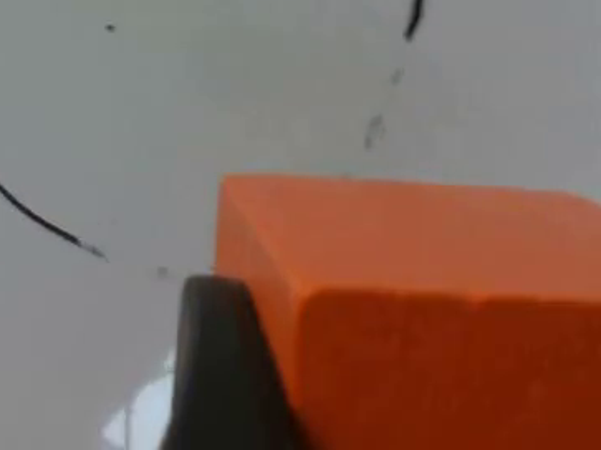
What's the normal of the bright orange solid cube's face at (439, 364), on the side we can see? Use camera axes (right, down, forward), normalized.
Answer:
[0.21, 0.20, -0.96]
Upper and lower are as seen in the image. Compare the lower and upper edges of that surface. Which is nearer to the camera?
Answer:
The upper edge
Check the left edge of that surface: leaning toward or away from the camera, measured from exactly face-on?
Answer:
Toward the camera
